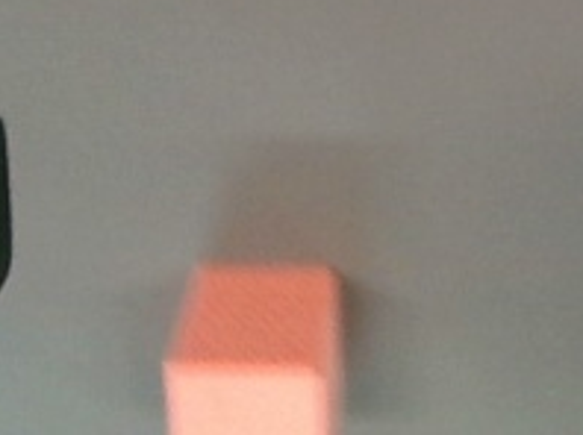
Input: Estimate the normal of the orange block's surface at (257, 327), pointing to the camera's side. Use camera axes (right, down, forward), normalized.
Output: [-0.03, -0.77, -0.64]
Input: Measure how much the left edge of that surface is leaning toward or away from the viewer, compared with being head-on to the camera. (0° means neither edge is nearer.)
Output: away by 4 deg
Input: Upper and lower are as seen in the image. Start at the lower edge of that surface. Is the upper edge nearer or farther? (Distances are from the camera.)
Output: farther
